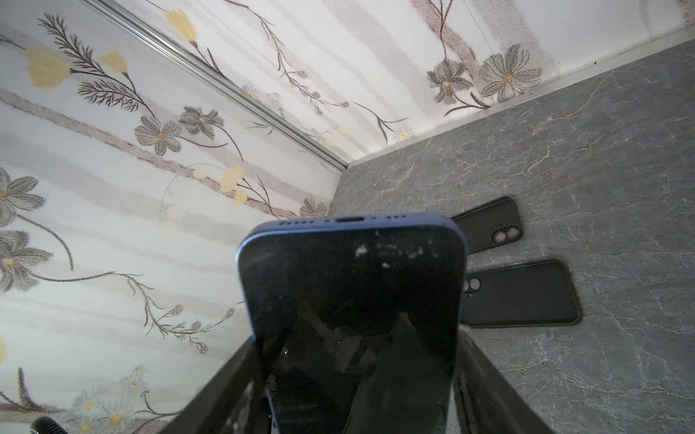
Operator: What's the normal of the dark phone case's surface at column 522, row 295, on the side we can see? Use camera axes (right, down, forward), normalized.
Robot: x=-0.77, y=-0.39, z=-0.50
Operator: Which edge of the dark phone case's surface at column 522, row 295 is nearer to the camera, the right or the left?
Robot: right
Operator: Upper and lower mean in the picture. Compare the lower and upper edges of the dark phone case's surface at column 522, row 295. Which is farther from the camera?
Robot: upper
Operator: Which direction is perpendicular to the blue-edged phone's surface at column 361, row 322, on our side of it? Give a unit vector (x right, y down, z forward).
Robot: x=-0.03, y=0.37, z=-0.93
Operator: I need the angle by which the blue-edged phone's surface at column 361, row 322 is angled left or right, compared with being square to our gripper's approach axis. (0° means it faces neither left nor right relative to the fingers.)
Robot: 0°
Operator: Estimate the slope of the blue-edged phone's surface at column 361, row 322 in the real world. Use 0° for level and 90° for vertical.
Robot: 70°
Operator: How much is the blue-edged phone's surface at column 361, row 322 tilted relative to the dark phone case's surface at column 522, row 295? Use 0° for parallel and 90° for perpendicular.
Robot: 70°
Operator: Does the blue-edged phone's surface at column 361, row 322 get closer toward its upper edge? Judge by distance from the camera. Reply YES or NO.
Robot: YES
